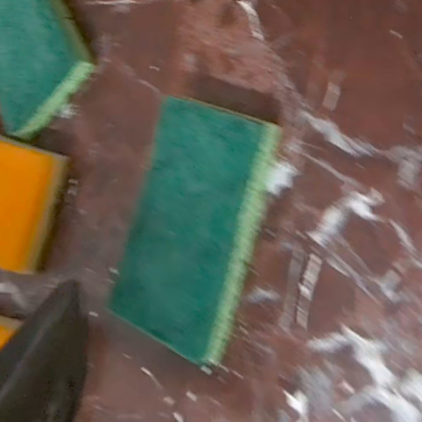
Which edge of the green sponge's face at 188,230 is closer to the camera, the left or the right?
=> right
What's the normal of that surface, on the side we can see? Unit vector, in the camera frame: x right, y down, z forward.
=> [-0.57, -0.02, -0.82]
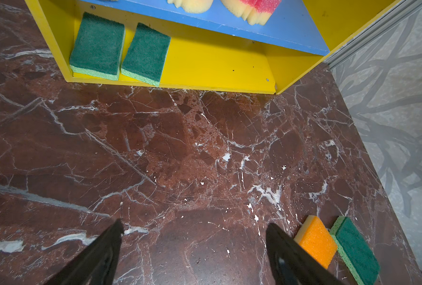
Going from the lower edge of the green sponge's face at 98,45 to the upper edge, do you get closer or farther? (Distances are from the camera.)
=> farther
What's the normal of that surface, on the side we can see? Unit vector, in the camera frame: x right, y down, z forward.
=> [0.44, -0.32, -0.84]
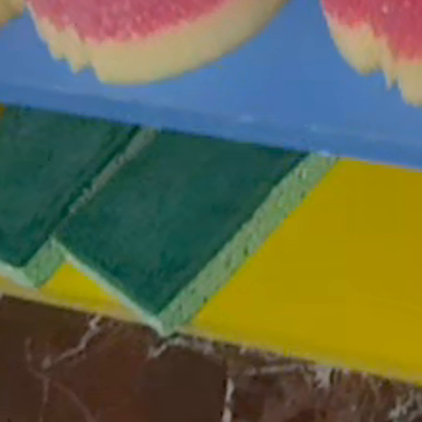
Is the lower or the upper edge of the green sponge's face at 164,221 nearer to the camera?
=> lower
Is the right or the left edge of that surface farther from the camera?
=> left
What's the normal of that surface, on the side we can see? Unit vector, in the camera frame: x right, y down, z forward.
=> [-0.33, -0.60, -0.73]
